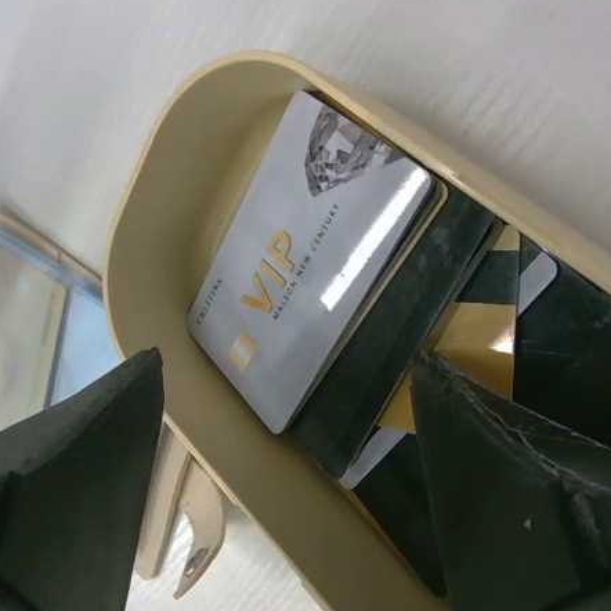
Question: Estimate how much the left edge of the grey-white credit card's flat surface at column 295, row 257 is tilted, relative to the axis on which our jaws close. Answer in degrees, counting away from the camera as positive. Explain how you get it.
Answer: Normal (right, down, forward): [-0.63, 0.02, -0.77]
Line between the fingertips: [1.00, 0.00, 0.02]
Result: 41

